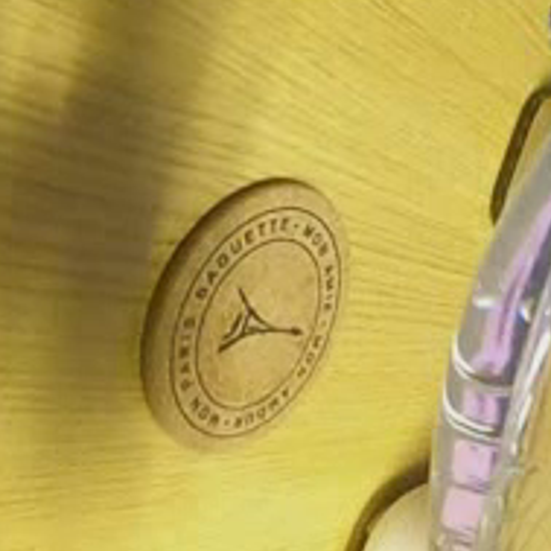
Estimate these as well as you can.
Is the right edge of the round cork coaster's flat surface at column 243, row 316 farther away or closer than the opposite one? farther away
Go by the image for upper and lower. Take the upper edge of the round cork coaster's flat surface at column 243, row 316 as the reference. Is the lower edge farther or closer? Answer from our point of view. farther
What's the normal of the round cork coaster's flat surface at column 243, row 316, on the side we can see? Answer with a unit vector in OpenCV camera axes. x=0.75, y=0.10, z=-0.65
